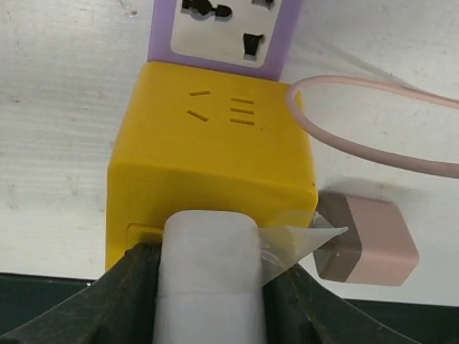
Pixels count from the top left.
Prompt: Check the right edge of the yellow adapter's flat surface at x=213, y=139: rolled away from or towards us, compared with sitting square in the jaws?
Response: Away from us

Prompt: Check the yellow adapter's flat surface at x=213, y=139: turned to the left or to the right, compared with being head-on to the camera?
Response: To the right

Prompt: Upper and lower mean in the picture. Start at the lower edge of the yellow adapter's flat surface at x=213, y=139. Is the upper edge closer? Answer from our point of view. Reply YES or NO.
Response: NO

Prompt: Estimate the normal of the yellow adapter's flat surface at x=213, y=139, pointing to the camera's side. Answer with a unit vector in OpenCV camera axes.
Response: [0.18, -0.76, -0.63]

